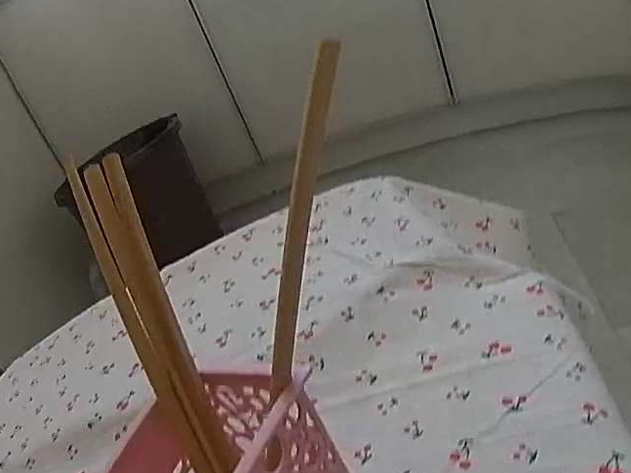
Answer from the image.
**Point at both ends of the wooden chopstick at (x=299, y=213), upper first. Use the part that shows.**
(x=331, y=39) and (x=279, y=392)

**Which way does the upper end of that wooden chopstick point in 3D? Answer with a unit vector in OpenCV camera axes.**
(0.12, -0.97, -0.21)

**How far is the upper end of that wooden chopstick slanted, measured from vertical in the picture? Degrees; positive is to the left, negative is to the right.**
-8

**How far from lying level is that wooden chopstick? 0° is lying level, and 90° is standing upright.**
57°.

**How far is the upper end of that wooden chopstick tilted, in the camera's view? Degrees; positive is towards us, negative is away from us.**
11

